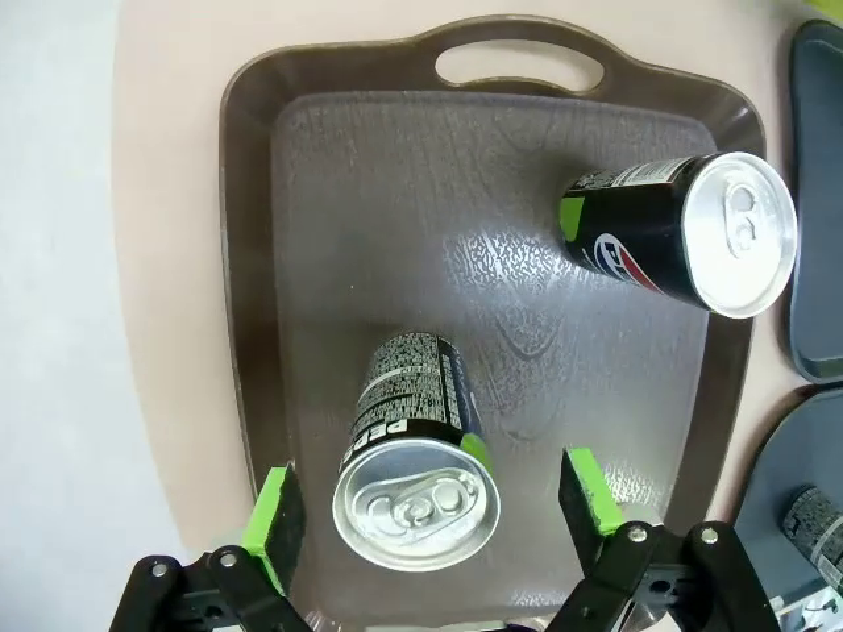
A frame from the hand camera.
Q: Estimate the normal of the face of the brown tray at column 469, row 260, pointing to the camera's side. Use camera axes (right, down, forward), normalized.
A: x=0.03, y=0.24, z=-0.97
